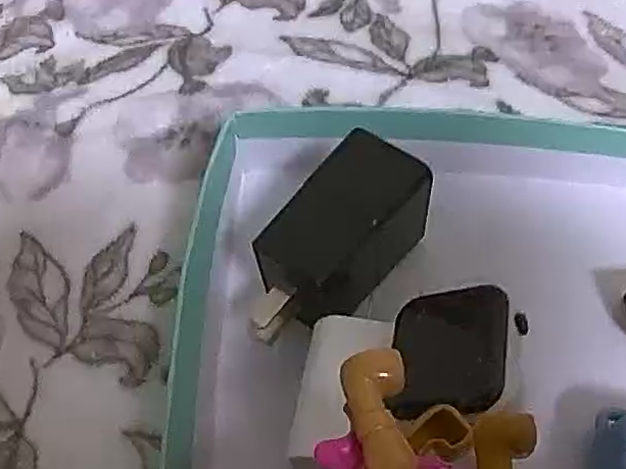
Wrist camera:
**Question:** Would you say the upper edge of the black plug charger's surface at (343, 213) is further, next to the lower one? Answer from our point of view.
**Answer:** Yes.

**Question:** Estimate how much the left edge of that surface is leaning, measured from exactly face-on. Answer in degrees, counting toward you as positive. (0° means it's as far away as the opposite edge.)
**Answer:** -5

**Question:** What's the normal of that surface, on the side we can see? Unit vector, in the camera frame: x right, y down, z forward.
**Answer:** (-0.12, -0.50, -0.86)

